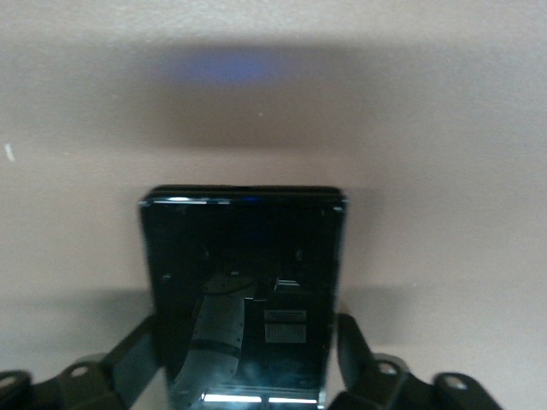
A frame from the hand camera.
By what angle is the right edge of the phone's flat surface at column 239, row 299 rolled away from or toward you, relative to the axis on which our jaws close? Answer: 0°.
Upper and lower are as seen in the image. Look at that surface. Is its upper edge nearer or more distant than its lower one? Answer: Nearer.
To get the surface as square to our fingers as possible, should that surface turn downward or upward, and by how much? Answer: Turn it 12° upward.
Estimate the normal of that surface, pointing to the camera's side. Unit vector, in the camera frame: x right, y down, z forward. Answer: (0.00, 0.32, -0.95)
